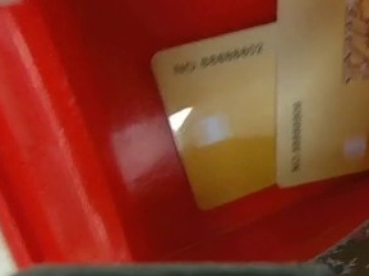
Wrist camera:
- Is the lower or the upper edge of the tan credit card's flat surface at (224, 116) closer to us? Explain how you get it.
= Normal (right, down, forward): (0.25, 0.37, -0.90)
Result: the upper edge
